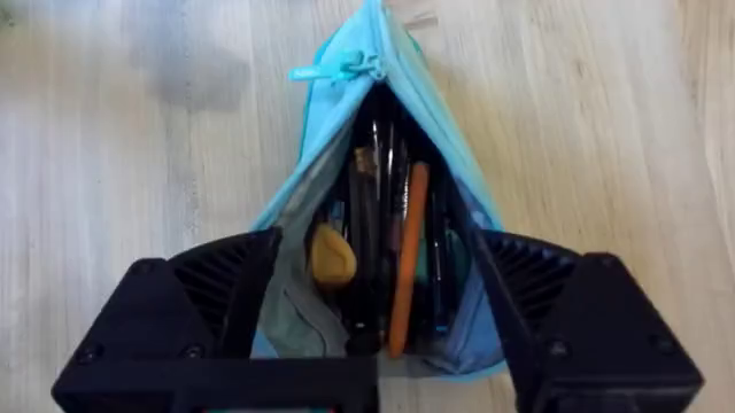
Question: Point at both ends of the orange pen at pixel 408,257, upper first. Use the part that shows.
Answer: 422,162 and 394,357

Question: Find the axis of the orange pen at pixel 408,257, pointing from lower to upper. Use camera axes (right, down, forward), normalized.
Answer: (0.15, -0.99, 0.03)

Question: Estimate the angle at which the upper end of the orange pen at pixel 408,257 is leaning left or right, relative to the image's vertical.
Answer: 8 degrees right

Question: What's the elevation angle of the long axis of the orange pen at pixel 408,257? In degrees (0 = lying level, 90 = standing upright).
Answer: 5 degrees

